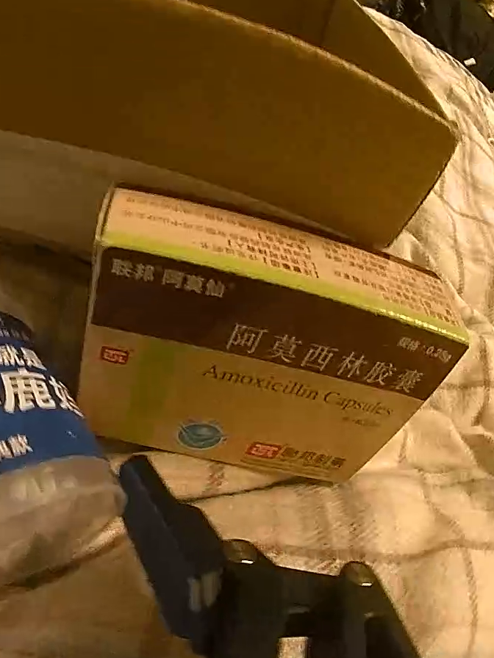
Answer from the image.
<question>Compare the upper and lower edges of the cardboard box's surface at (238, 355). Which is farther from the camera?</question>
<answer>Lower</answer>
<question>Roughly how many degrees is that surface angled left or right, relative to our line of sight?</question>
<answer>5 degrees right</answer>
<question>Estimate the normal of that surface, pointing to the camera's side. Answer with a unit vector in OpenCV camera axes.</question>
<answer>[0.09, 0.67, -0.74]</answer>
